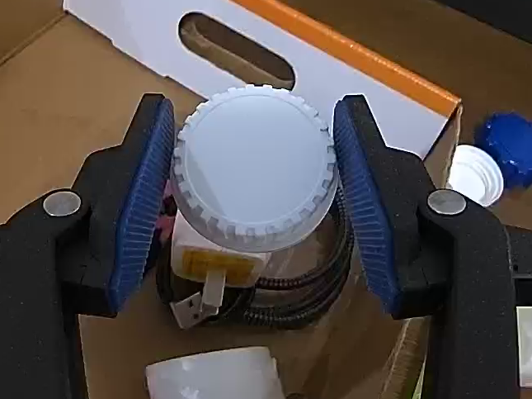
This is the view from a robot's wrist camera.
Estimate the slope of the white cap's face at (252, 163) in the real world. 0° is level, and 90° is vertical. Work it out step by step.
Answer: Normal (right, down, forward): [0.02, -0.29, -0.96]
Up: [0.24, -0.49, -0.84]
Result: 18 deg
